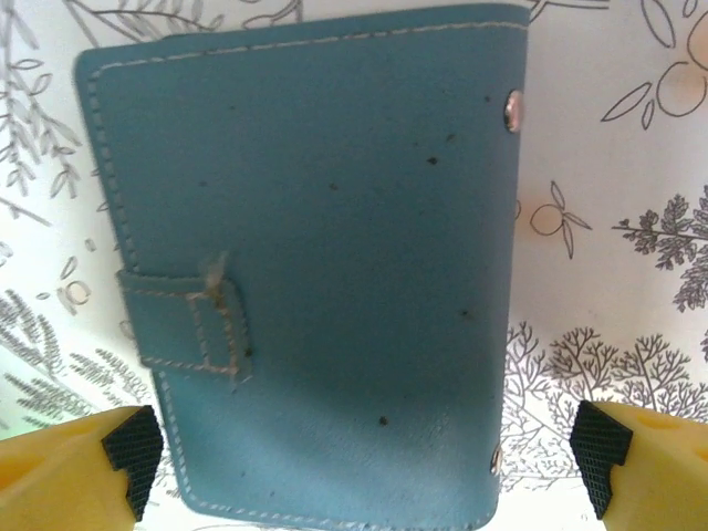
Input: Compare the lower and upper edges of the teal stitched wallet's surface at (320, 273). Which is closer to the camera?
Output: the upper edge
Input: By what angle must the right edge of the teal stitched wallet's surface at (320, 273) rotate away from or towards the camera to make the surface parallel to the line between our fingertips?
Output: turn it 8° away from the camera
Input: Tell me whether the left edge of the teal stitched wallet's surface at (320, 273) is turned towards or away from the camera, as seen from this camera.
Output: away from the camera
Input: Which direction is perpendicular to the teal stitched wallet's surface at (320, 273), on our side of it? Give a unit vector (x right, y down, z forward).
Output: (-0.15, 0.31, -0.94)
